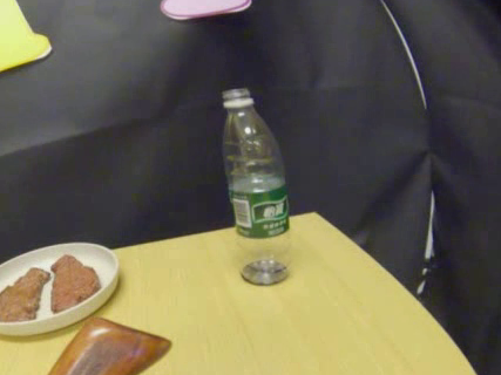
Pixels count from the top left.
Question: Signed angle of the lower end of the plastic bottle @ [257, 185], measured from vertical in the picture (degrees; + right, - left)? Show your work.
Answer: Ends: lower [263, 284]; upper [237, 88]
Result: 8

